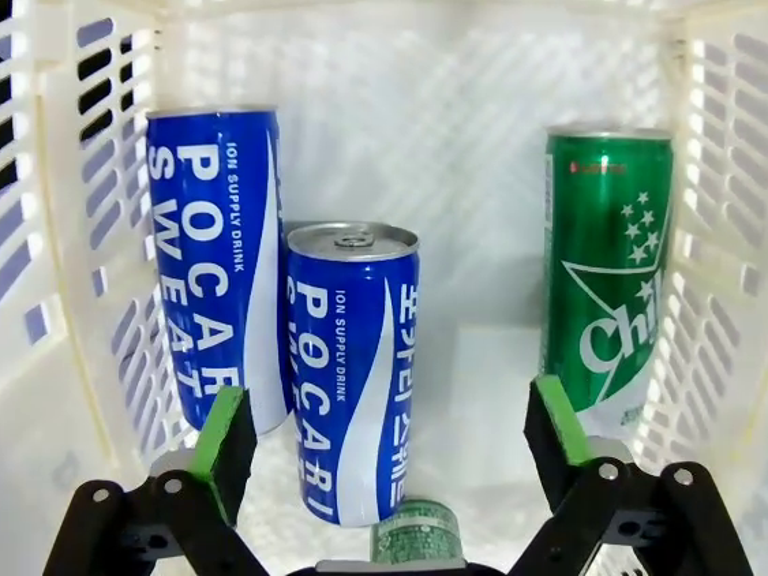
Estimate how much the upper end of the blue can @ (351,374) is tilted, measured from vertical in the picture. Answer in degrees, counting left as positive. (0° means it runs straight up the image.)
0
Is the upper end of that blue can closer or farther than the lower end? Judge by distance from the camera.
closer
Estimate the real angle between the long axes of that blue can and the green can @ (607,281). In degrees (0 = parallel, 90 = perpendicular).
7 deg
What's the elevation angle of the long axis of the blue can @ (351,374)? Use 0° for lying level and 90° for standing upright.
0 deg
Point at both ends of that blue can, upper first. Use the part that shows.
(352,223) and (353,526)
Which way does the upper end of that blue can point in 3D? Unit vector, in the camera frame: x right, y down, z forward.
[0.03, -0.94, -0.35]
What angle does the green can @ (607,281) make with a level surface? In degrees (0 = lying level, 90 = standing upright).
0 deg
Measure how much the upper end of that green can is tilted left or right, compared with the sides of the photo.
4 deg right
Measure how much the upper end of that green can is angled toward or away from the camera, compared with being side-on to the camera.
23 deg toward the camera
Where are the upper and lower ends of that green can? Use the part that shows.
(611,126) and (590,435)
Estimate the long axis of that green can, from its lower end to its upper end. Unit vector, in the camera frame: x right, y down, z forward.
[-0.09, -0.93, -0.36]
